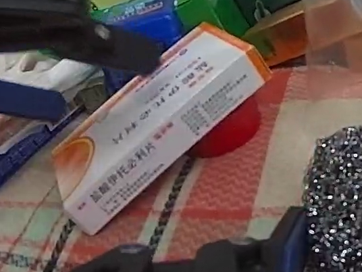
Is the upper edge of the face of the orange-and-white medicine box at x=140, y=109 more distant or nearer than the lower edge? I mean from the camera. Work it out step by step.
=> Normal (right, down, forward): [-0.56, -0.62, -0.55]
Result: More distant
